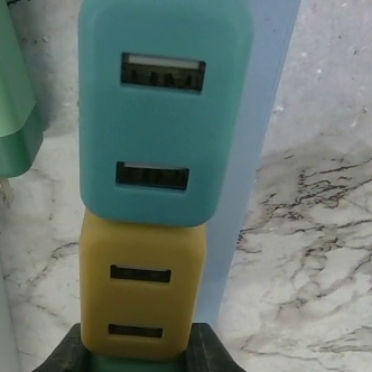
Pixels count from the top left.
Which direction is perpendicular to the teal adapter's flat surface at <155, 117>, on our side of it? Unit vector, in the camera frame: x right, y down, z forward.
[0.03, 0.54, -0.84]
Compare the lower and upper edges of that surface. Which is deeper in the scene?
lower
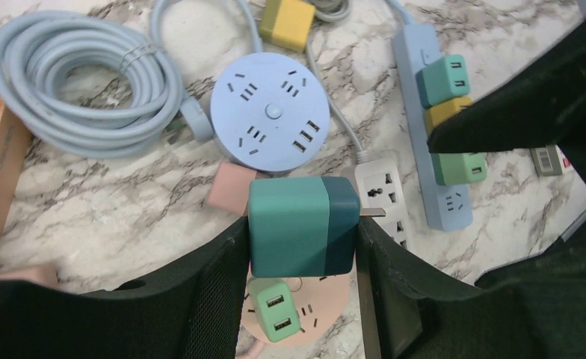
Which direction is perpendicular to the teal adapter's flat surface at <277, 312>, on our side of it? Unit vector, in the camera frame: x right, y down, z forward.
[0.24, -0.07, -0.97]
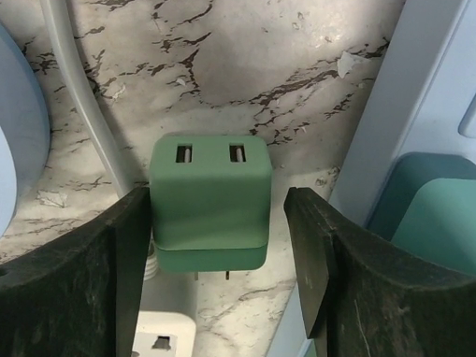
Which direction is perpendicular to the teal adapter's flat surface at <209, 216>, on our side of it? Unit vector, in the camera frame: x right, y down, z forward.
[0.04, 0.50, -0.86]
